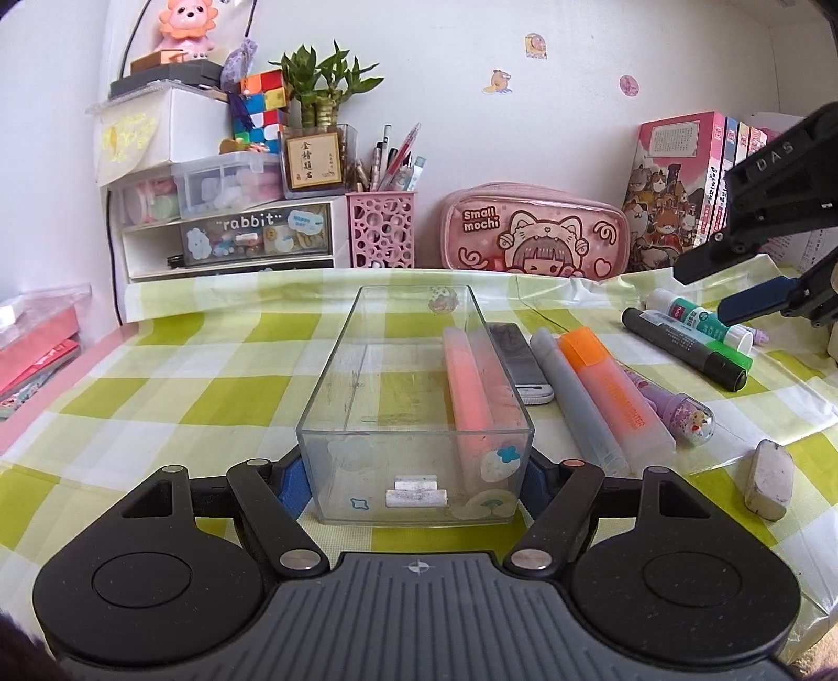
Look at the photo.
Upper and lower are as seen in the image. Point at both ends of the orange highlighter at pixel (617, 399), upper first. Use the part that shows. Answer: (568, 330) and (662, 470)
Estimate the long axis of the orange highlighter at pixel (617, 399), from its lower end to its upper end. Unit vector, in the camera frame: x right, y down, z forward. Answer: (-0.02, -0.47, 0.88)
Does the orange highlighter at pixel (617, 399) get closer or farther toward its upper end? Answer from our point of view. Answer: Farther
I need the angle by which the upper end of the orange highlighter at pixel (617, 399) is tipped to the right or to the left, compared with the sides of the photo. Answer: 34° left
